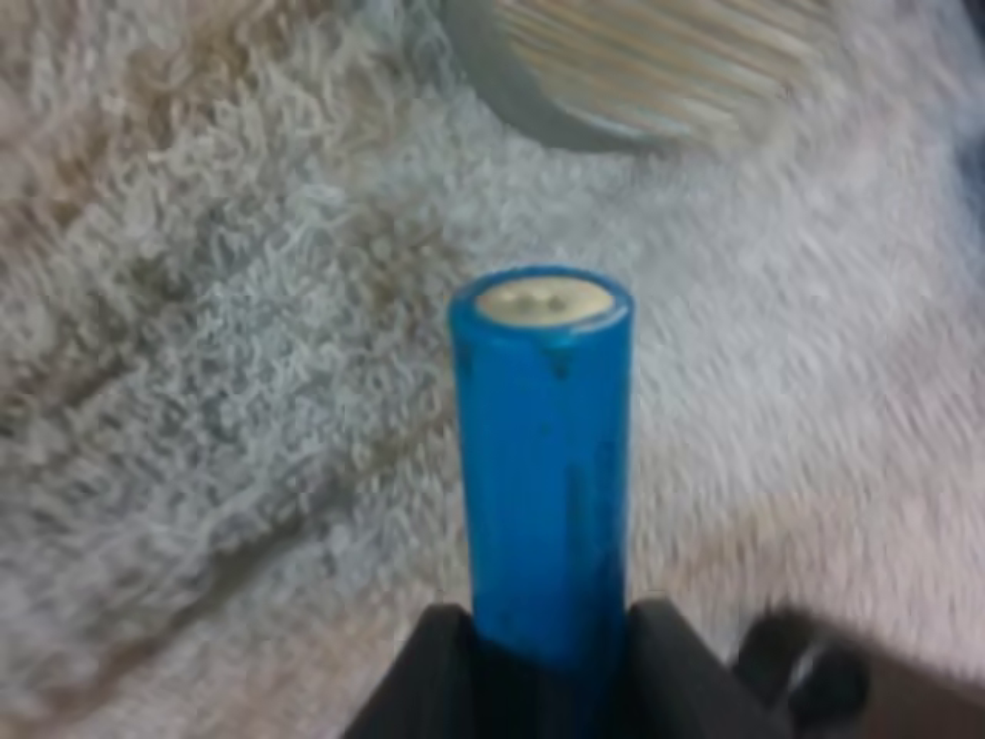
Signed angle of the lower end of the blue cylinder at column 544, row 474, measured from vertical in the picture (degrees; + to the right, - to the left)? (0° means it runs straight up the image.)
4
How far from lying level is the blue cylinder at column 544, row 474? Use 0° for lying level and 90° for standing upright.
13°
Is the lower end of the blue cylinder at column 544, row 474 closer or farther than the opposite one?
Farther
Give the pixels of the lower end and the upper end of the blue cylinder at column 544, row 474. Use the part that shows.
column 558, row 692 and column 531, row 267
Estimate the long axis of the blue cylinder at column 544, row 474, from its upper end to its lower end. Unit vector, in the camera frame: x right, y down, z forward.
x=0.08, y=0.90, z=0.43
